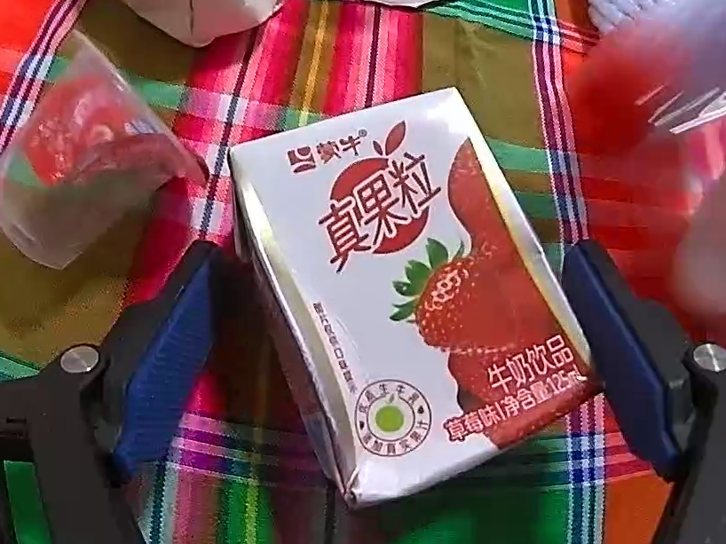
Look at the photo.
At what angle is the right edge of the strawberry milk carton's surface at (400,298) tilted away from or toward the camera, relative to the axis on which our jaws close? 10° away from the camera
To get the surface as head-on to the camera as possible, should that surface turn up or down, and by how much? Turn it 14° down
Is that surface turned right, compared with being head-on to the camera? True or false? True
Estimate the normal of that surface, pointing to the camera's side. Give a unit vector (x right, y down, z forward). [0.12, -0.28, -0.95]
